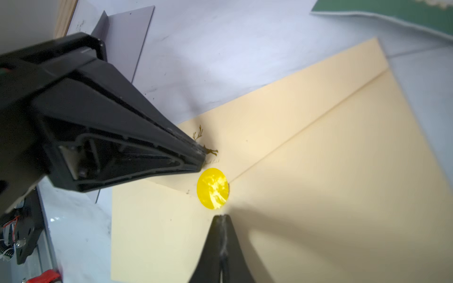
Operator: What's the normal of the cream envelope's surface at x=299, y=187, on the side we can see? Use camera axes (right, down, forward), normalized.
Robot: (-0.42, -0.12, -0.90)
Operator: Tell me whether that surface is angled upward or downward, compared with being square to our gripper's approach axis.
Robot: Upward
